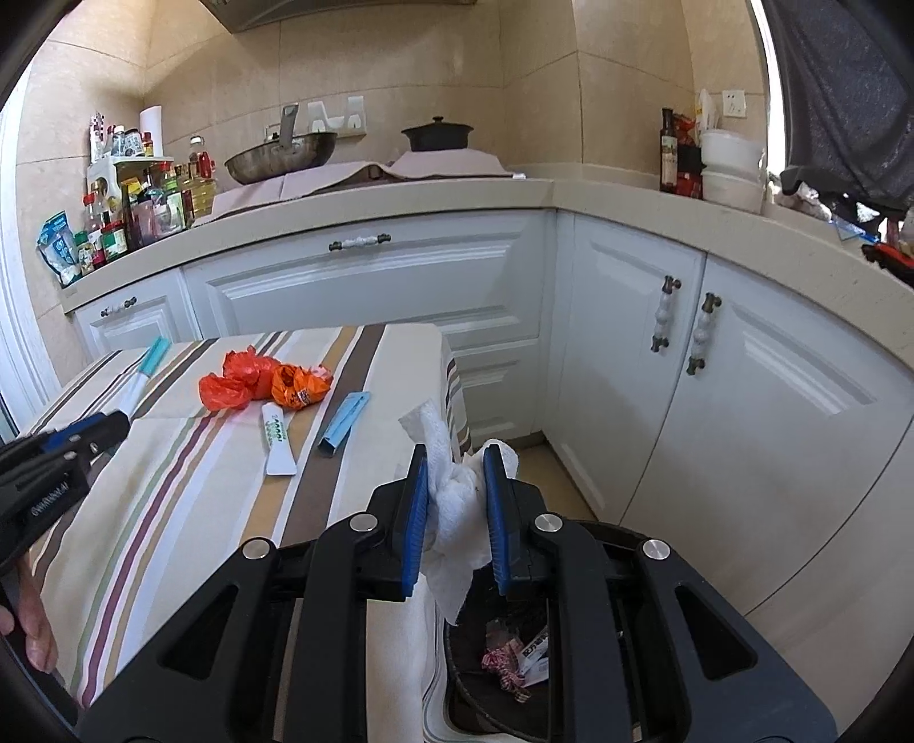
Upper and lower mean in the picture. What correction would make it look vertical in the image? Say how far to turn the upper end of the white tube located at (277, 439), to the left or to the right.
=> Turn it 9° right
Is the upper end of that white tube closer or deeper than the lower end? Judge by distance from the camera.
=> Deeper
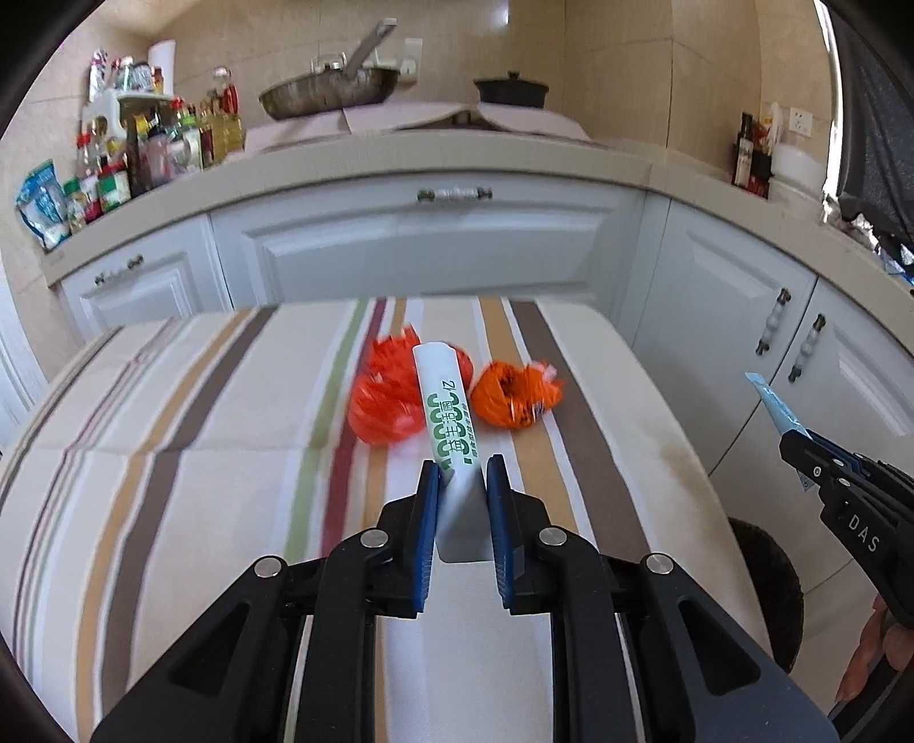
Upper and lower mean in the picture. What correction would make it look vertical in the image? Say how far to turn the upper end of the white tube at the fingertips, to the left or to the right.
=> Turn it 10° right
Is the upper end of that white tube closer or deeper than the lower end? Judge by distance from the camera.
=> Deeper
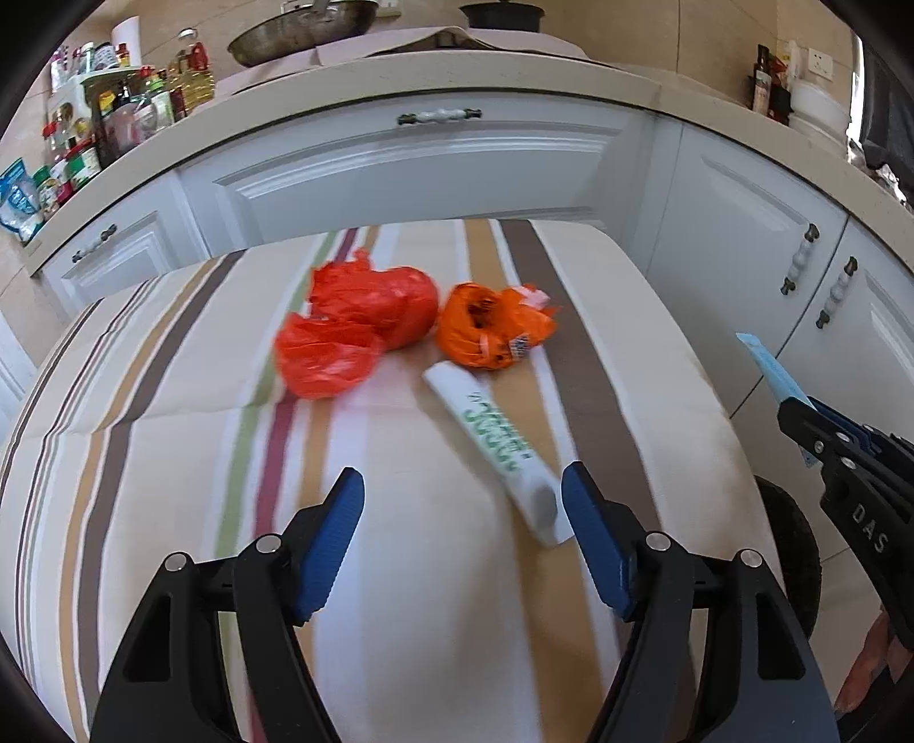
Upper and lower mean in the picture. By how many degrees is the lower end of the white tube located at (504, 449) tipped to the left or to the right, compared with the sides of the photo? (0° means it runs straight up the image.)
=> 36° right
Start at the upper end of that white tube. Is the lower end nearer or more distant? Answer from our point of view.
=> Nearer
